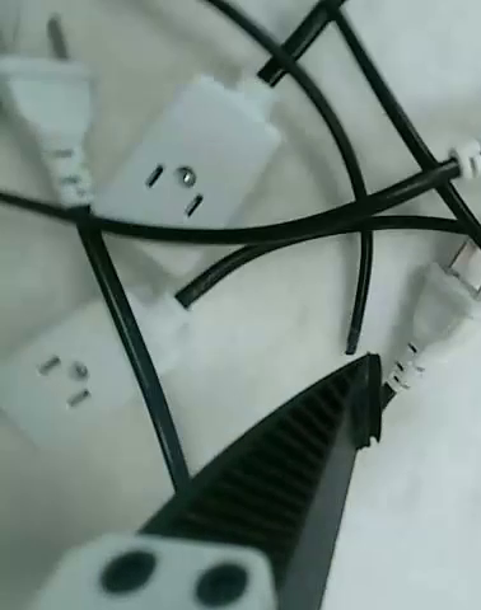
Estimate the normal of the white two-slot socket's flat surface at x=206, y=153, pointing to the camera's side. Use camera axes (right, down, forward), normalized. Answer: (-0.21, 0.14, -0.97)
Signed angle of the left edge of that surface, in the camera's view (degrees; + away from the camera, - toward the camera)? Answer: 15
